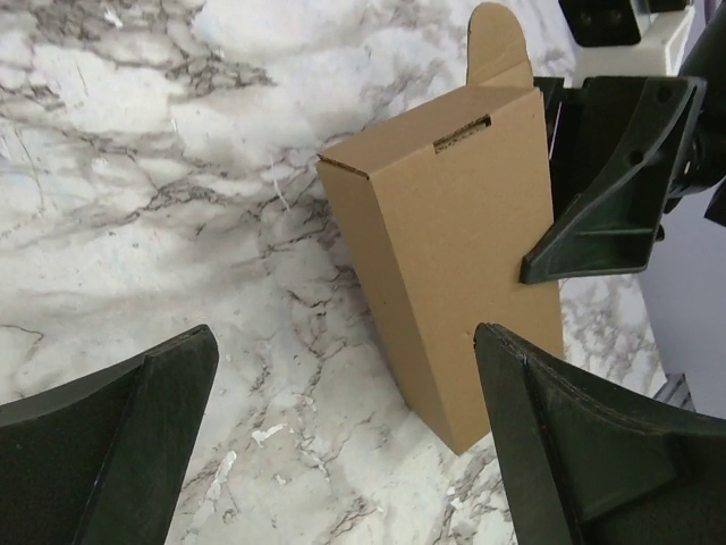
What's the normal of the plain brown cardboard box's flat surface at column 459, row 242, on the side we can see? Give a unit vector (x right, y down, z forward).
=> x=0.45, y=0.35, z=-0.82
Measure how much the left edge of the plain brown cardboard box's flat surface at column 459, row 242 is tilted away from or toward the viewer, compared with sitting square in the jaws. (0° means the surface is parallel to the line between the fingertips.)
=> 27° toward the viewer
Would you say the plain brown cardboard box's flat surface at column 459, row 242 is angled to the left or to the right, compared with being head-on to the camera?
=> to the right
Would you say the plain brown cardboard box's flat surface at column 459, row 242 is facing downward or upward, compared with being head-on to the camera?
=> downward
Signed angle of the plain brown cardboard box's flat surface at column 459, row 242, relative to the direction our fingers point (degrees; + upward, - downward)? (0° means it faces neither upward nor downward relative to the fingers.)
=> 26
